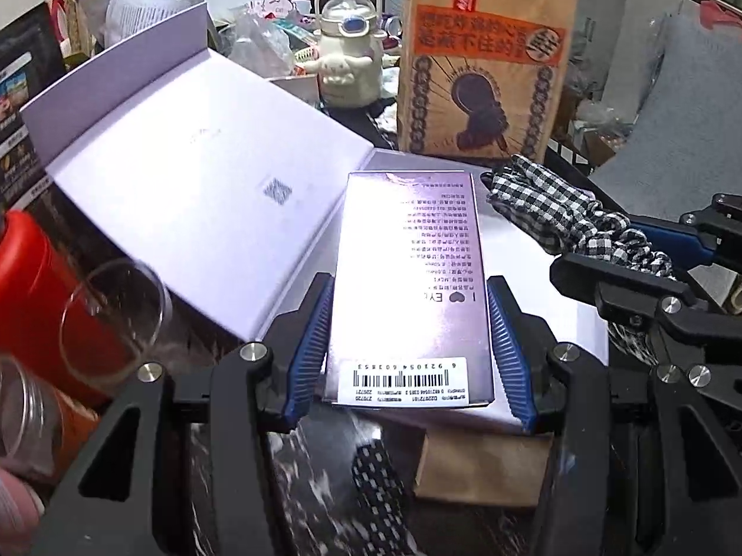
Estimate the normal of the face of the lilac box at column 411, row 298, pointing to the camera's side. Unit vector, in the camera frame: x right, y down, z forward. (-0.05, -0.42, -0.90)
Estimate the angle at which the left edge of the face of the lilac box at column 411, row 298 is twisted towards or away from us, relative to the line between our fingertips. towards by 1 deg
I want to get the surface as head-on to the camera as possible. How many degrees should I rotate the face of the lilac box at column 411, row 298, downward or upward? turn it down by 22 deg
